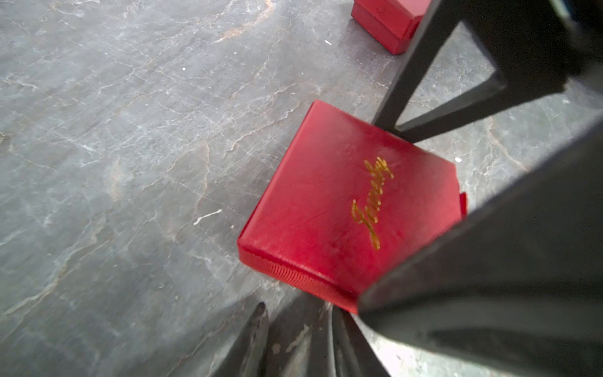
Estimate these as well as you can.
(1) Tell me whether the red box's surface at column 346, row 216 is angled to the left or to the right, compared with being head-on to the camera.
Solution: to the right
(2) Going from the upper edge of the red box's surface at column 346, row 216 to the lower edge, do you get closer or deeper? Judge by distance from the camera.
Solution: closer
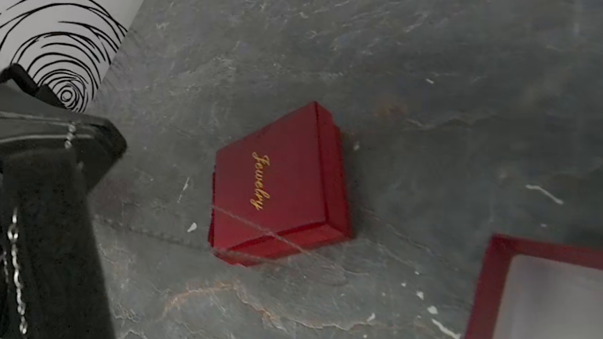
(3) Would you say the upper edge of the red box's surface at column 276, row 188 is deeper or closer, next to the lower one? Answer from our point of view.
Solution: deeper
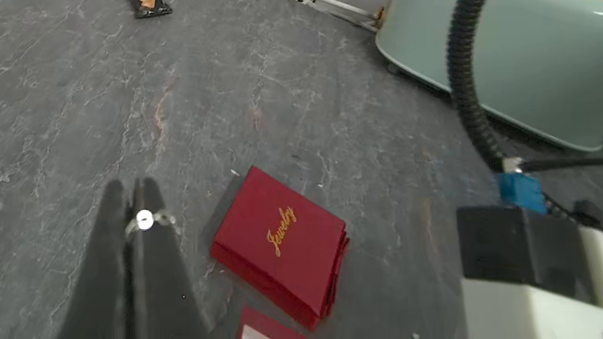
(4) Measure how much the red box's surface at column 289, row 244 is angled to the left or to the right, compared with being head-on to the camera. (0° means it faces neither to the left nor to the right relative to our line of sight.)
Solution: 19° to the right
